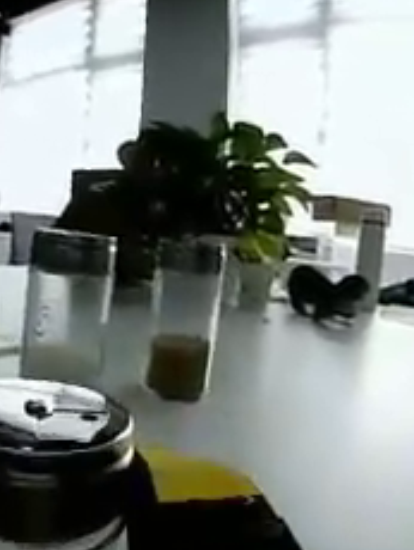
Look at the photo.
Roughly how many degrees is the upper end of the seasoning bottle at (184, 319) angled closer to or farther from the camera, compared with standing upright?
0 deg

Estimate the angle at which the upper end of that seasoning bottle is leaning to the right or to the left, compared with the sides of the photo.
right by 5 deg

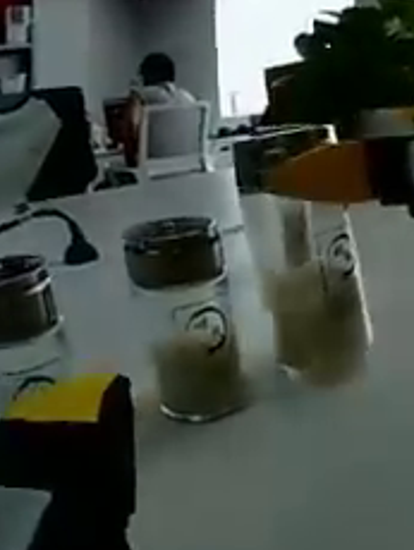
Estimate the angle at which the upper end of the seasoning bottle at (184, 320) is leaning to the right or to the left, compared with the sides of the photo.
left by 13 deg

